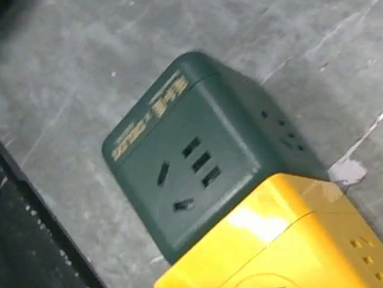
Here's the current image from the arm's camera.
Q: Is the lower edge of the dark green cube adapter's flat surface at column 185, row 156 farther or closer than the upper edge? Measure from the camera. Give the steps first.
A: Normal (right, down, forward): [-0.56, -0.18, -0.81]
Result: closer
